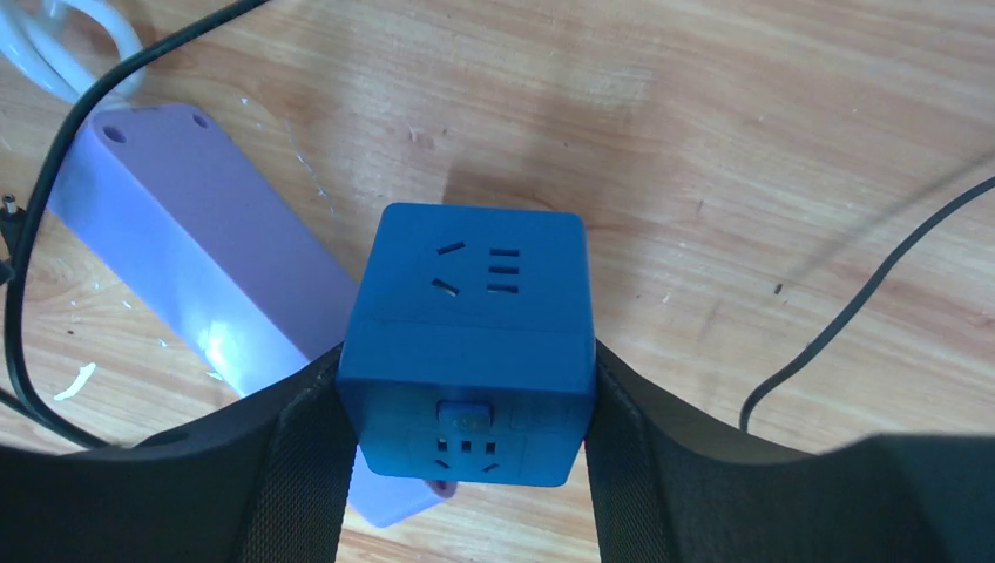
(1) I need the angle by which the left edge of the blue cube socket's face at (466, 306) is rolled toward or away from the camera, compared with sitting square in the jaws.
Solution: toward by 2 deg
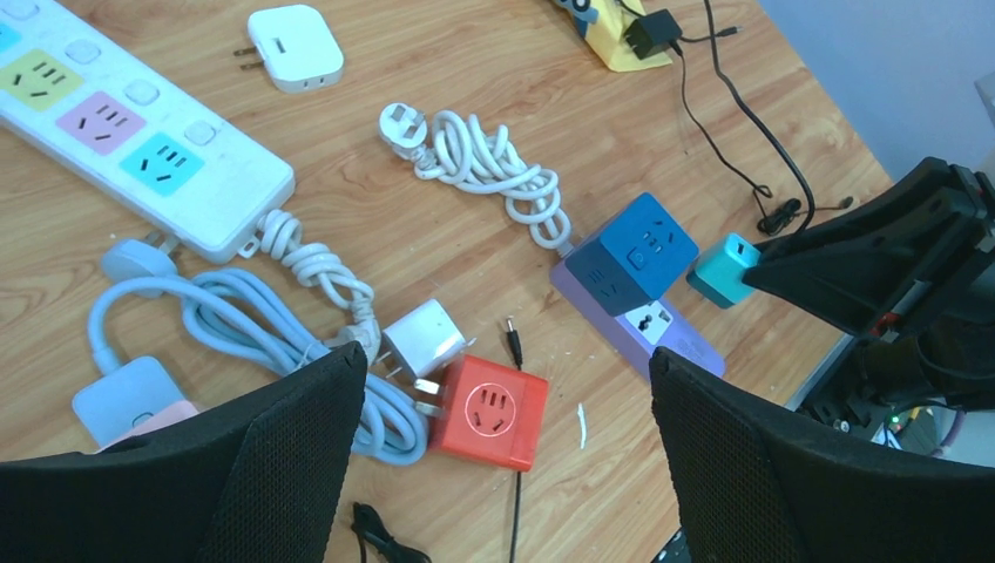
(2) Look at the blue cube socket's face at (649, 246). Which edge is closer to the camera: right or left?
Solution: left
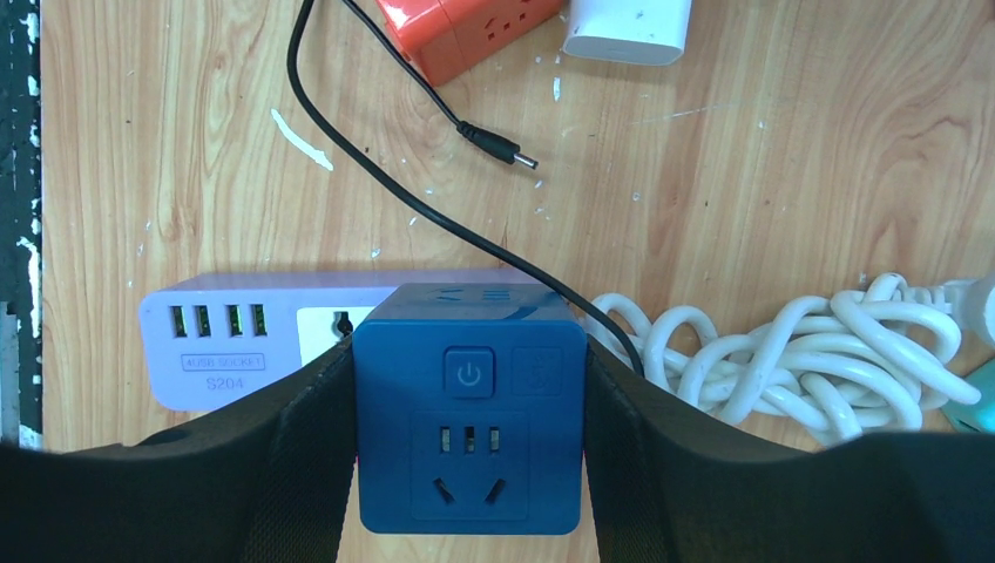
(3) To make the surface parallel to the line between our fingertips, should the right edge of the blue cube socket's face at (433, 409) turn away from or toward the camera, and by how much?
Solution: turn it away from the camera by 1 deg
